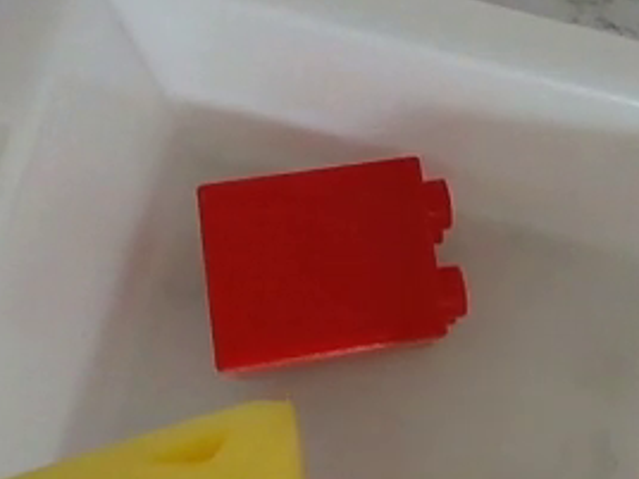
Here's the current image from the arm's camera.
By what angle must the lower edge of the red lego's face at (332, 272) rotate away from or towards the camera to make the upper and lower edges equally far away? Turn it away from the camera by 7 degrees
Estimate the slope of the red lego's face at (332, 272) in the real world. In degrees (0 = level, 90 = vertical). 2 degrees
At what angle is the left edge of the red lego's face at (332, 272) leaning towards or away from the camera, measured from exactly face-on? Away by 1 degree
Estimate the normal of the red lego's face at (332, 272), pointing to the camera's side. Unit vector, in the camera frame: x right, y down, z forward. (-0.03, -0.16, -0.99)
